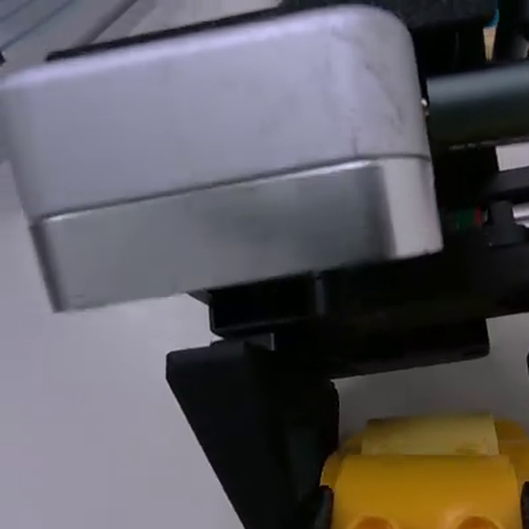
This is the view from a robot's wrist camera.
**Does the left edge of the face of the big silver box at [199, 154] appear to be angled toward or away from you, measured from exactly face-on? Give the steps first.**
Normal (right, down, forward): (-0.32, 0.09, -0.94)
Result: Away

